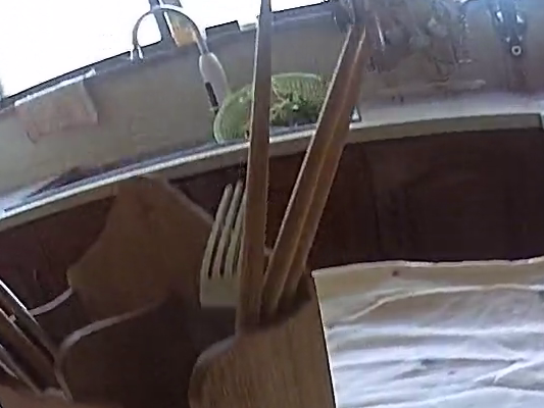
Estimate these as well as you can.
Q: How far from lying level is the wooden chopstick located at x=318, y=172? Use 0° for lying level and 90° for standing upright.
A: 58 degrees
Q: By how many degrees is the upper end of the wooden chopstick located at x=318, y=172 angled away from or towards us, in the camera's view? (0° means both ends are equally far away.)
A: towards by 5 degrees
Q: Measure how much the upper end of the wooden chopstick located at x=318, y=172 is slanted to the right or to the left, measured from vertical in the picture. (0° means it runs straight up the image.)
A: right by 19 degrees
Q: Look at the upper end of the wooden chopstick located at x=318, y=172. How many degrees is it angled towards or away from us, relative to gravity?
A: away by 7 degrees
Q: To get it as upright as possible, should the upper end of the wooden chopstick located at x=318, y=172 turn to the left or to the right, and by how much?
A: turn it left by 31 degrees
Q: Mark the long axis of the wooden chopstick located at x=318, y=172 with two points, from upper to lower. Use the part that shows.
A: x=366, y=26 and x=266, y=321
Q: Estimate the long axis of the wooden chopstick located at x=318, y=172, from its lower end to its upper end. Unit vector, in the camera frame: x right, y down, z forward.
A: (0.31, -0.94, -0.15)
